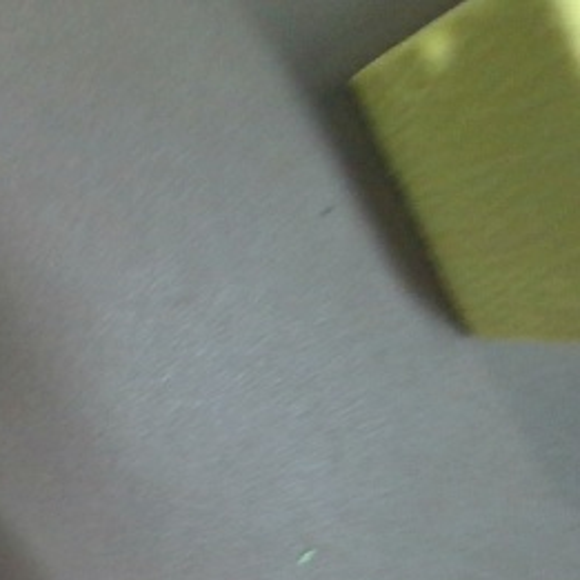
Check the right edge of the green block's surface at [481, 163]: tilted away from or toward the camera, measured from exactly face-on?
toward the camera
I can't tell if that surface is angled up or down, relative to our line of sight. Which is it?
down
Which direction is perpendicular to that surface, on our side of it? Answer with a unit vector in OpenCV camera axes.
[-0.83, 0.49, -0.28]
